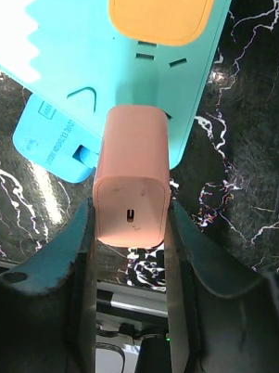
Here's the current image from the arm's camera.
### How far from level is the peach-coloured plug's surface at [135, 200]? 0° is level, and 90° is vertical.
14°

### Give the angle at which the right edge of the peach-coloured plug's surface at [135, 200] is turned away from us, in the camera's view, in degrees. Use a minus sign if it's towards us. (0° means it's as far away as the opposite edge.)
-3

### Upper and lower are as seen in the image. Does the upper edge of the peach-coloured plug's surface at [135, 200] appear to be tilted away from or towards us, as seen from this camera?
towards

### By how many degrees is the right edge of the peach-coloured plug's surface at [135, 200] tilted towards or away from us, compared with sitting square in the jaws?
2° towards

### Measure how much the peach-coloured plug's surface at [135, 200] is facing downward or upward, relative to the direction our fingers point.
12° up

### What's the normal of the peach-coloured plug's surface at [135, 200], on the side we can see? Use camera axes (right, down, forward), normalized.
x=-0.02, y=0.67, z=-0.74

